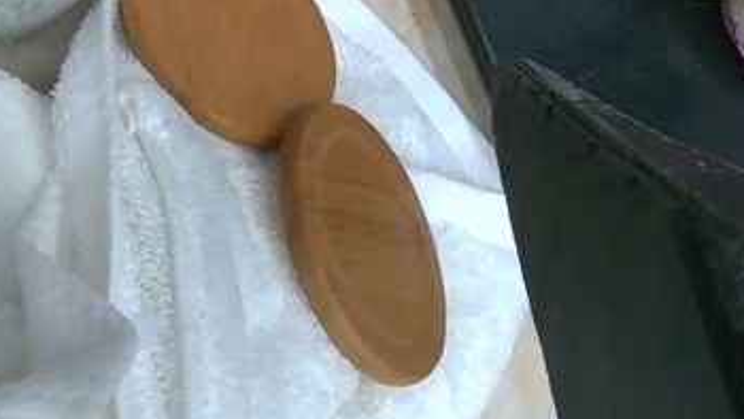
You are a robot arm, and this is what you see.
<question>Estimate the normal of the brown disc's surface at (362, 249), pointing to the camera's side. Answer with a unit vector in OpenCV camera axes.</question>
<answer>x=0.84, y=-0.30, z=-0.45</answer>
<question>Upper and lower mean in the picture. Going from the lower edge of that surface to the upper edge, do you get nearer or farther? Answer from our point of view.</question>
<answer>farther</answer>
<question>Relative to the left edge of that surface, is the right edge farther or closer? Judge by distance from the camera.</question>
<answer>farther</answer>
